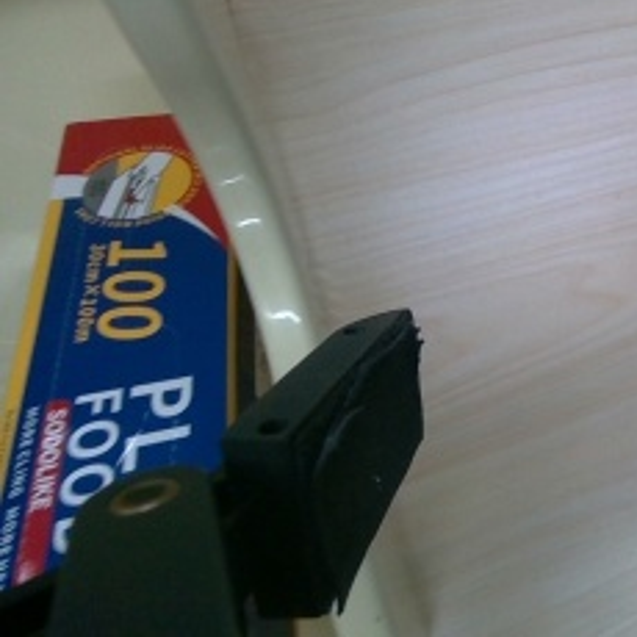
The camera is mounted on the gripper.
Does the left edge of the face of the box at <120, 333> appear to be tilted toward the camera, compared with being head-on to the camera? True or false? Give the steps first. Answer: Normal (right, down, forward): [-0.23, -0.54, -0.81]
Result: false
